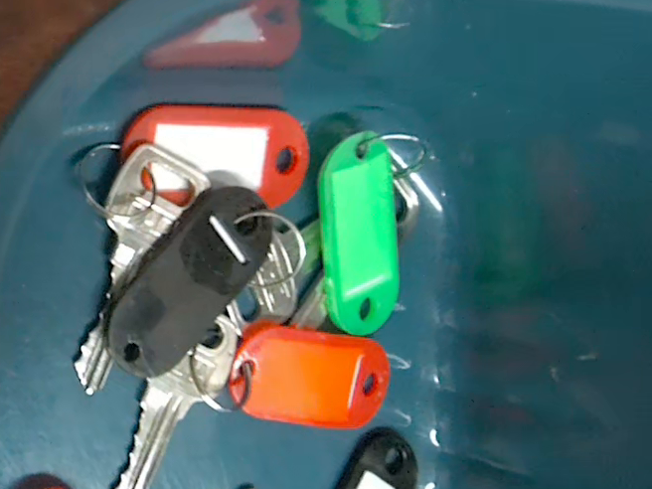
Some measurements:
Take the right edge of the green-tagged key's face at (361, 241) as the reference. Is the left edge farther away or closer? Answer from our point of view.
closer

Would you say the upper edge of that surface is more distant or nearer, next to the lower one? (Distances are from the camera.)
nearer

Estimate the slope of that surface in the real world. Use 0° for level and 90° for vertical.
6°

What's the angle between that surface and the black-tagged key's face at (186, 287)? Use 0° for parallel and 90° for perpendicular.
4°

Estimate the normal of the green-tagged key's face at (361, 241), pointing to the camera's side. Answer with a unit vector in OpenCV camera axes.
(0.64, 0.19, -0.74)

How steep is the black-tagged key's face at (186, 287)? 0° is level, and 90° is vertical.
2°

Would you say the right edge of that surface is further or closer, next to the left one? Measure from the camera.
further

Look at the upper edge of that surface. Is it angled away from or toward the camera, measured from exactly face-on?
toward

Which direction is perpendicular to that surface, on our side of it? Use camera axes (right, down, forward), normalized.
(0.63, 0.14, -0.77)

